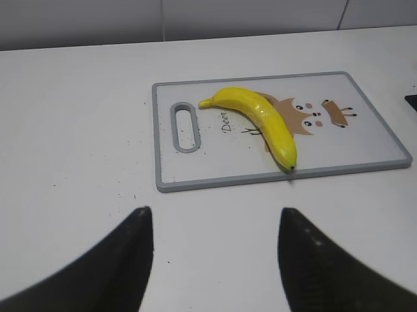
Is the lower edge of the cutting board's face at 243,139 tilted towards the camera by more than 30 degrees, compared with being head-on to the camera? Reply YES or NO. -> YES
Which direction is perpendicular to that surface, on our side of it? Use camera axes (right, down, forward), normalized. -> x=0.04, y=-0.65, z=-0.76
